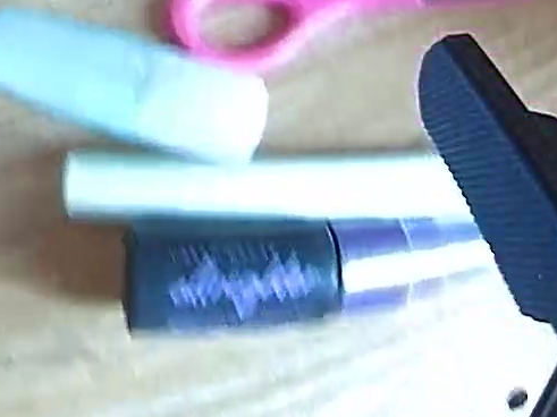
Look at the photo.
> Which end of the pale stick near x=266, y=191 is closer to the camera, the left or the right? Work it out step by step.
Ends: left x=61, y=184; right x=469, y=179
Axis, right to left (right, down, forward): (-0.99, 0.00, -0.17)
Result: the left end
